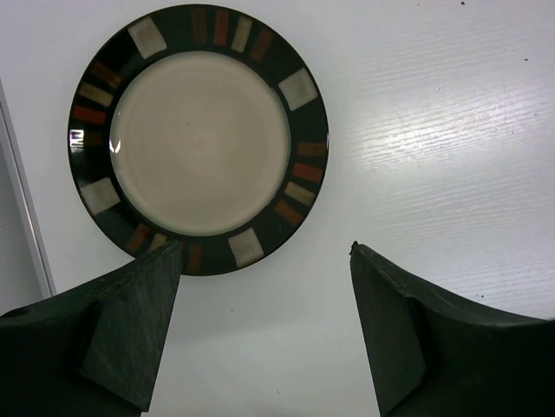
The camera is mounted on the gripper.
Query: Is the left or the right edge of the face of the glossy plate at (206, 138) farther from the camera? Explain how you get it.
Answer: Normal (right, down, forward): [-0.10, 0.09, -0.99]
Result: Left
